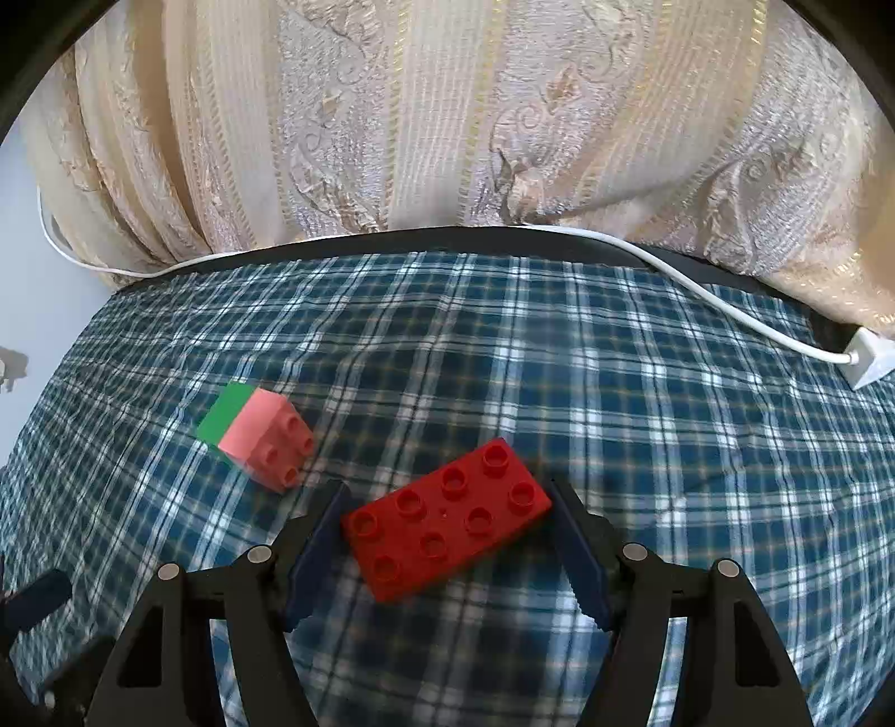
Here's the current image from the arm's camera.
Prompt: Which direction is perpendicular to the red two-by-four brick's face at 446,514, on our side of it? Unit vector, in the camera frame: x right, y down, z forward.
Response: [-0.02, -0.63, -0.78]

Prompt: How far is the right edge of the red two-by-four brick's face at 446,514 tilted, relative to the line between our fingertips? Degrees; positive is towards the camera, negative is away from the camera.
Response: 1

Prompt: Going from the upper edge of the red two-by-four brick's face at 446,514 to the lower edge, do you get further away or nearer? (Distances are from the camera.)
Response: nearer

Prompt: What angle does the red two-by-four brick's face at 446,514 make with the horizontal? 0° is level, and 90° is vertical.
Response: 7 deg

